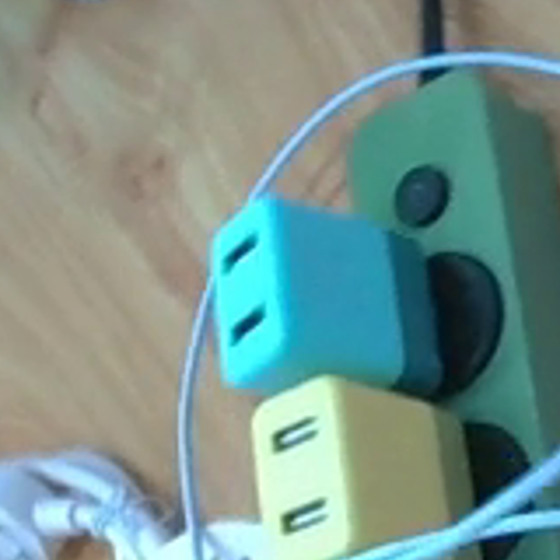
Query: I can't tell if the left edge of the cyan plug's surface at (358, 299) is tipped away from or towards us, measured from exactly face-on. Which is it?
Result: Towards
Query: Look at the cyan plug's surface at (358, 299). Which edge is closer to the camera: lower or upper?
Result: Lower
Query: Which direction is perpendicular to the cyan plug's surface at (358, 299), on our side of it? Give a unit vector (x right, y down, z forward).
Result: [0.56, -0.41, -0.72]
